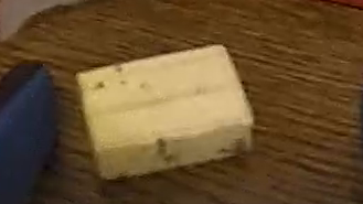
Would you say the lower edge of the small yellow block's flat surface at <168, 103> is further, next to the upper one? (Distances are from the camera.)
No.
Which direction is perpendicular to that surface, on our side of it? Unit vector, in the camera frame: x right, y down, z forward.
(-0.02, -0.60, -0.80)
